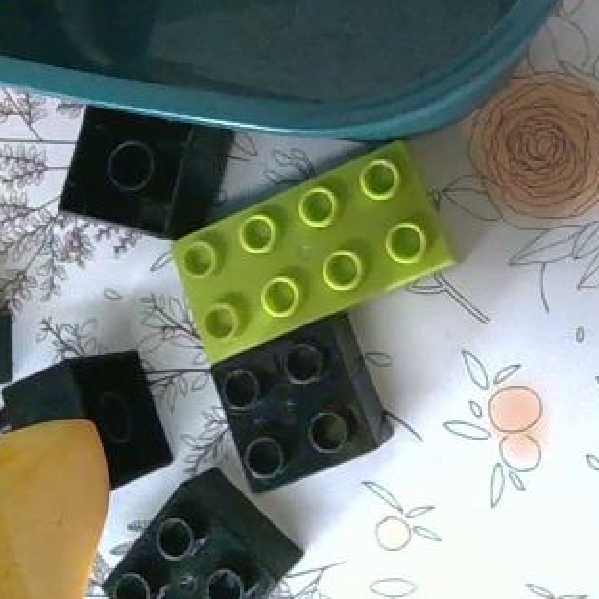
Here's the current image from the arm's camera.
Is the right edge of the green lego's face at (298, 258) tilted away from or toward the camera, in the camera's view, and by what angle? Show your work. Normal (right, down, forward): (-0.31, 0.01, -0.95)
Result: 18° toward the camera
